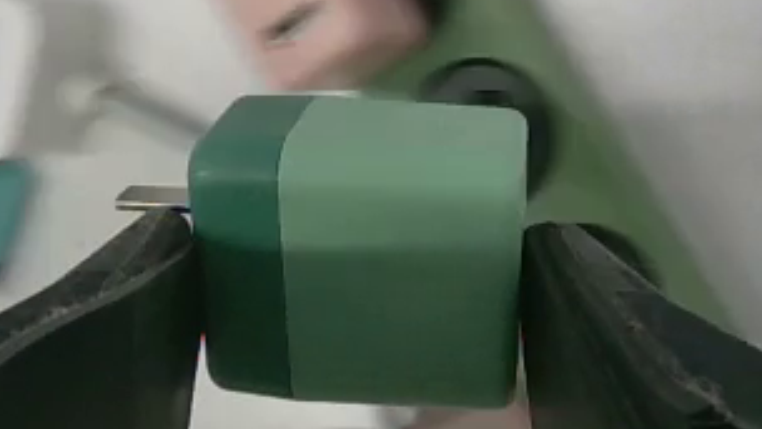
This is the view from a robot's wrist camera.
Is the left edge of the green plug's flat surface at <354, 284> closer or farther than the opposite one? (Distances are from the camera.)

farther

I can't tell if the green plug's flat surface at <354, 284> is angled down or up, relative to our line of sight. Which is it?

down

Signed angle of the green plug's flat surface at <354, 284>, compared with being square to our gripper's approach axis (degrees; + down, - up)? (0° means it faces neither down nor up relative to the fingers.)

-35

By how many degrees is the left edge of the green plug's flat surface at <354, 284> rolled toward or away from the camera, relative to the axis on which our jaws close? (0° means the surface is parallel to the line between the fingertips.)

away from the camera by 7°

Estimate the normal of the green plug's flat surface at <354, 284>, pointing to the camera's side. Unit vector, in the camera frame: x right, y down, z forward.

x=-0.12, y=0.36, z=-0.93

